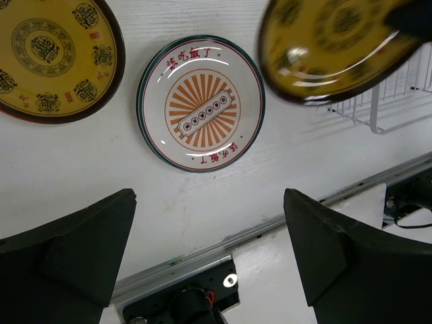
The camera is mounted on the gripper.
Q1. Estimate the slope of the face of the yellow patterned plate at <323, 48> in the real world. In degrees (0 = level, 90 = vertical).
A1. 29°

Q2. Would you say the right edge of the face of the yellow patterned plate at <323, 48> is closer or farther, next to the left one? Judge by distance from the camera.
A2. farther

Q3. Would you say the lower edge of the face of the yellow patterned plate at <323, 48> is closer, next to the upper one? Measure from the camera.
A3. nope

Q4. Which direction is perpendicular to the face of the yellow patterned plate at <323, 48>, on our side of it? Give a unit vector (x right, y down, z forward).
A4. (0.16, 0.68, -0.72)

